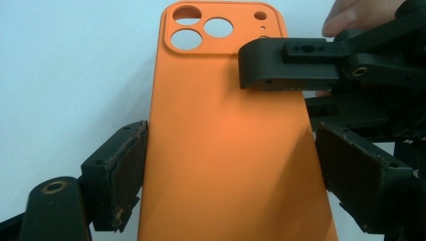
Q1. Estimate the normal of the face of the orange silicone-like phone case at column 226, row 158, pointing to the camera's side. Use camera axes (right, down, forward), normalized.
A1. x=0.04, y=-0.41, z=-0.91

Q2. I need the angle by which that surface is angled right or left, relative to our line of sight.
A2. 6 degrees right

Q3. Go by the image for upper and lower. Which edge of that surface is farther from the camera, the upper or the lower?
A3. Upper

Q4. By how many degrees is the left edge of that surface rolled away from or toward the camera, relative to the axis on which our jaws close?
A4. 2 degrees toward

